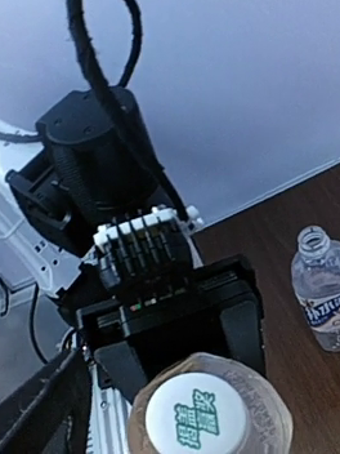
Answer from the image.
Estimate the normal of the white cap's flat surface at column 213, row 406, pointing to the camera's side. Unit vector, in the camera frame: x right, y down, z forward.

(-0.15, -0.48, -0.86)

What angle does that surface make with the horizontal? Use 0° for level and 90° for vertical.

24 degrees

